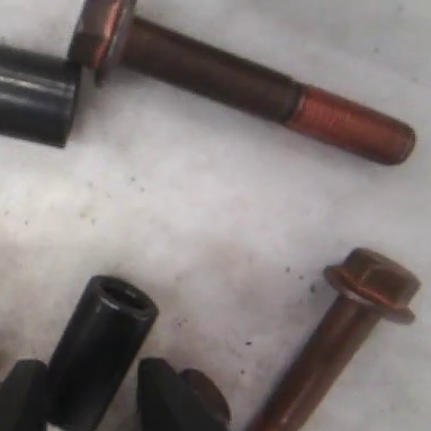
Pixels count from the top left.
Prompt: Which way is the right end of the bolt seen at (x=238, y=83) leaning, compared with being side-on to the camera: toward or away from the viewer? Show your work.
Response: Ends: right (x=412, y=149); left (x=77, y=22)
Axis, left to right (right, down, forward): [0.89, 0.31, 0.33]
Result: Away from the viewer

